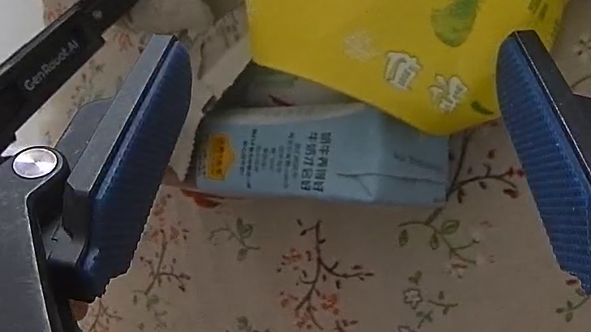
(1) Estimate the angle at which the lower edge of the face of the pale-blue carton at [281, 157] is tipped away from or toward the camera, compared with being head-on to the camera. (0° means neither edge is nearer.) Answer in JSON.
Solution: {"direction": "away", "degrees": 1}
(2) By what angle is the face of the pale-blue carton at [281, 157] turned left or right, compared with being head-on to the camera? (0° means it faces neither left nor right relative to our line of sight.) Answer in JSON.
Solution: {"direction": "left", "degrees": 42}
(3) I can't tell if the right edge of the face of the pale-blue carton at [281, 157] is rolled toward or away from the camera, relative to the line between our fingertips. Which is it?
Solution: Toward.
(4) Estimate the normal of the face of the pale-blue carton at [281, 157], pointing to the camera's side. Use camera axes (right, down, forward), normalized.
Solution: (-0.66, 0.03, -0.75)
